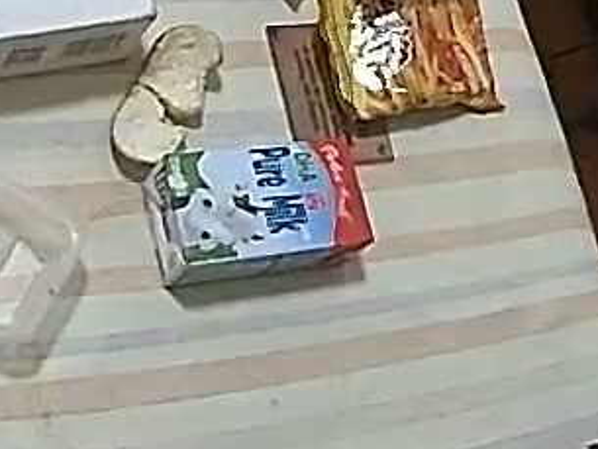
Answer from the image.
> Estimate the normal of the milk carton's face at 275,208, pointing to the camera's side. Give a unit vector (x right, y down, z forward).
[0.40, -0.27, -0.87]
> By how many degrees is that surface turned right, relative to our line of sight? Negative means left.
24
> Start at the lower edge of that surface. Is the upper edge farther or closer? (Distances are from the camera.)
Farther
